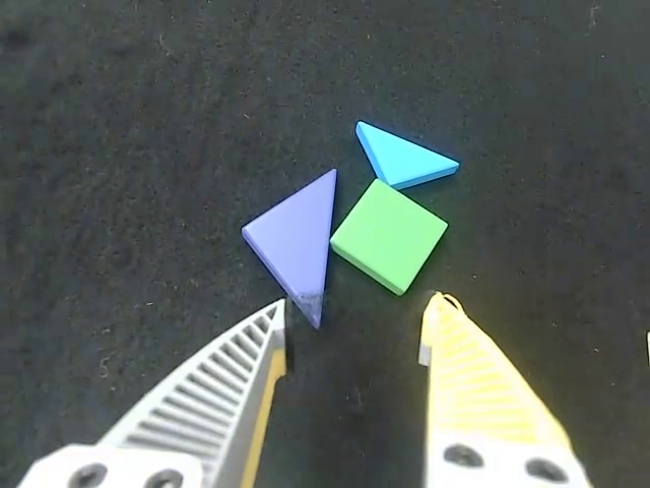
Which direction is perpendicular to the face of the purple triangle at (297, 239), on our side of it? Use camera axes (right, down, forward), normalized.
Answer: x=0.11, y=-0.34, z=-0.93
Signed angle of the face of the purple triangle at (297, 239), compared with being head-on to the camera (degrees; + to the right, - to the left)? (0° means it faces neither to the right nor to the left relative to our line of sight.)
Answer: 3
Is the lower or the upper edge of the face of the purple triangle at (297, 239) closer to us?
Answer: lower
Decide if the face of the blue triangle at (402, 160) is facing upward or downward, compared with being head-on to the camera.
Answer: up
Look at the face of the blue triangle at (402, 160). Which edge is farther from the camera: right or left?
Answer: right
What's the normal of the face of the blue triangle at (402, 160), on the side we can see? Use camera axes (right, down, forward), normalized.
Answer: x=0.09, y=-0.36, z=-0.93
